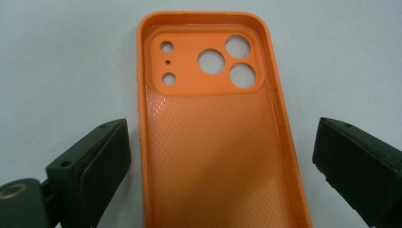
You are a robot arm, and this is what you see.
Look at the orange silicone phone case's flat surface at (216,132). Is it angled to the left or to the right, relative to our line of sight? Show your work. Normal (right, down, forward): x=0.15, y=-0.26, z=-0.95
Result: To the right.
